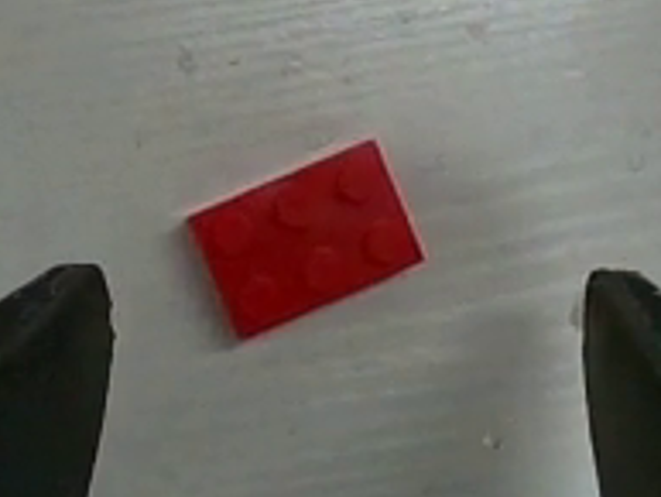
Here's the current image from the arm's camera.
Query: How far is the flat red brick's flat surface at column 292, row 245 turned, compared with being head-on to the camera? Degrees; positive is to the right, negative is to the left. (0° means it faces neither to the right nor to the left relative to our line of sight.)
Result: 3
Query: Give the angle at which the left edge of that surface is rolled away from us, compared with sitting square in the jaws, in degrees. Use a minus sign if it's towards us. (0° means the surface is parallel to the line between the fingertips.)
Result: -9
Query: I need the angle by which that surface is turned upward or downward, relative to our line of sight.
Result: 1 deg up.
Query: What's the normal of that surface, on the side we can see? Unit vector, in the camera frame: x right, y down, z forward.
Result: (0.09, -0.01, -1.00)
